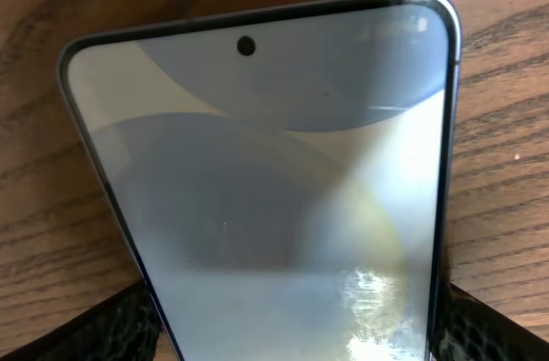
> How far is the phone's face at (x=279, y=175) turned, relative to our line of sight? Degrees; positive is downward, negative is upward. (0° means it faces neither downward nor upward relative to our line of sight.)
24
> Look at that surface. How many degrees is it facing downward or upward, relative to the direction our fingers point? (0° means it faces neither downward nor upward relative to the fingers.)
1 deg upward.
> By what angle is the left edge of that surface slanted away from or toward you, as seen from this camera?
6 deg away from me.
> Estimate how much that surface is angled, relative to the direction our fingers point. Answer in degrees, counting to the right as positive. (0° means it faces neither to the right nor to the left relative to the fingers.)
-2
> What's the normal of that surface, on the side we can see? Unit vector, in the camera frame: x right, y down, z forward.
(-0.11, 0.42, -0.90)
